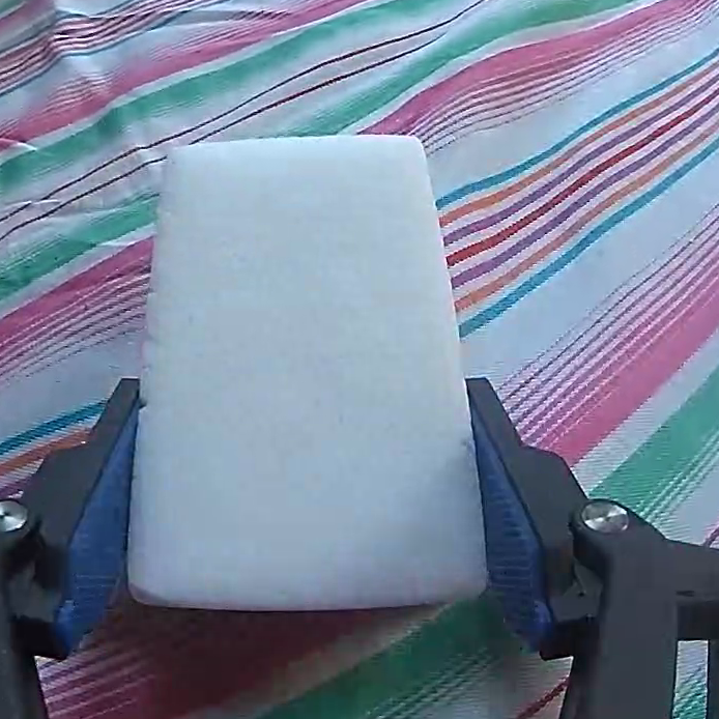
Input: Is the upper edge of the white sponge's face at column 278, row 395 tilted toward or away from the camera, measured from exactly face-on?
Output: away
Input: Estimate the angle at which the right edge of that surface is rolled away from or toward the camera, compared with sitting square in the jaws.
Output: toward by 1°
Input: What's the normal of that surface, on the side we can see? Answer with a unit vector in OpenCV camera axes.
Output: (0.06, -0.43, -0.90)
